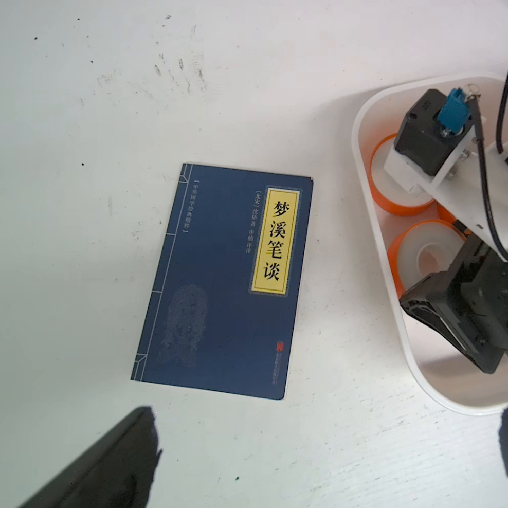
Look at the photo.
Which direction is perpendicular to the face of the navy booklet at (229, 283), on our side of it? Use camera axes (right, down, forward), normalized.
(-0.24, -0.24, -0.94)
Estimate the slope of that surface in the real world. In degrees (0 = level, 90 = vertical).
2 degrees
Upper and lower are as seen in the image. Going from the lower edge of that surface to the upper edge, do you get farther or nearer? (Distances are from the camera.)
farther
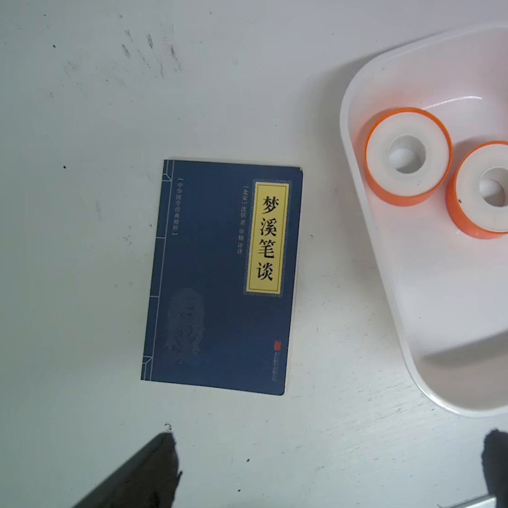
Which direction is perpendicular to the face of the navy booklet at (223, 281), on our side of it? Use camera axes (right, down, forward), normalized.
(-0.33, -0.14, -0.93)
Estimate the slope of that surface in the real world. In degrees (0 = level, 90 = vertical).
2 degrees
